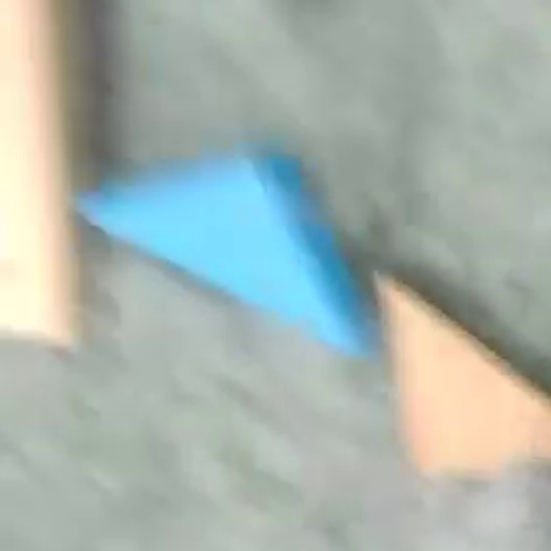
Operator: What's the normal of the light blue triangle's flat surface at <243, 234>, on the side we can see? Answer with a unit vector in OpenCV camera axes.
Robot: (-0.44, 0.32, -0.84)
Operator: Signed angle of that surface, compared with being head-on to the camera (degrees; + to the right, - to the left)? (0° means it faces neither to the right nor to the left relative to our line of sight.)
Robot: -29
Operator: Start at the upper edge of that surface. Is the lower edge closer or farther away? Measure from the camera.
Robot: Farther away
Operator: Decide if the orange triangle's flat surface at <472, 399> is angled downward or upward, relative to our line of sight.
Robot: Downward
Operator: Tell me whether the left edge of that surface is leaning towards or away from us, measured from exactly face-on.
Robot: Away from us
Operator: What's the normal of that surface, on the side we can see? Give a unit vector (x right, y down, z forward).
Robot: (-0.37, 0.22, -0.90)
